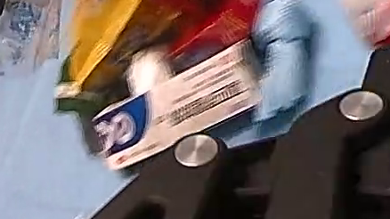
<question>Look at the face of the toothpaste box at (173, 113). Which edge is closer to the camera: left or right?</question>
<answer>the right edge</answer>
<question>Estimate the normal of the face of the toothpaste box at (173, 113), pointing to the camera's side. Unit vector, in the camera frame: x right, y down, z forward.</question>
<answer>[-0.56, -0.06, -0.83]</answer>
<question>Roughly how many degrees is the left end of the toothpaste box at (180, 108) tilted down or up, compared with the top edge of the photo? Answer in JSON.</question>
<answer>{"direction": "down", "degrees": 27}</answer>
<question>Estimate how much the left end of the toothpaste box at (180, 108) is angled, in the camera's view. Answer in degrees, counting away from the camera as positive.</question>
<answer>32</answer>
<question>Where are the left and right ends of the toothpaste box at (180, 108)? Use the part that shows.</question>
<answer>(97, 149) and (264, 64)</answer>
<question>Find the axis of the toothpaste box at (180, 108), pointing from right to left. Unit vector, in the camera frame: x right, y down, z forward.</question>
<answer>[-0.77, 0.41, 0.49]</answer>
